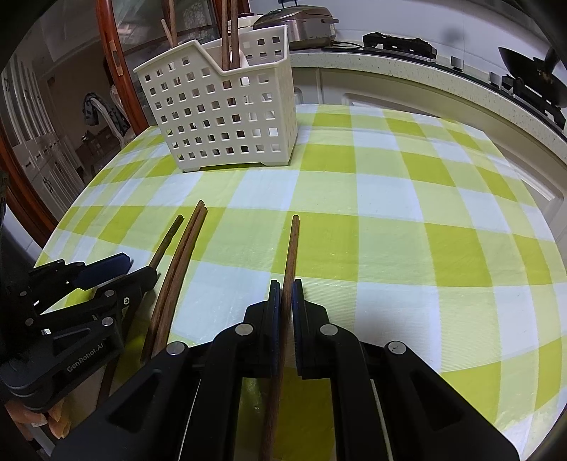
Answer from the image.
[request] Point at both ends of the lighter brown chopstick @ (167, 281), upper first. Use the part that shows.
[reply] (201, 200) and (144, 364)
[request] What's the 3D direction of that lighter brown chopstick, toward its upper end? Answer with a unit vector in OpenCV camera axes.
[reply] [0.11, -0.78, 0.61]
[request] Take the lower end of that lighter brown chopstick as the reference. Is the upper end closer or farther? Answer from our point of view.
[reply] farther
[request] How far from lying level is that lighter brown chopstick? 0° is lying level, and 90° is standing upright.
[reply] 1°
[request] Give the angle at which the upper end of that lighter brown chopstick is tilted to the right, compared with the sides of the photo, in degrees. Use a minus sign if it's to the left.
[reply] 19
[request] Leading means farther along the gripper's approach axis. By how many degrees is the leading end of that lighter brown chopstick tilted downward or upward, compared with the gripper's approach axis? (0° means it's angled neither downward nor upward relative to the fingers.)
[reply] 38° up
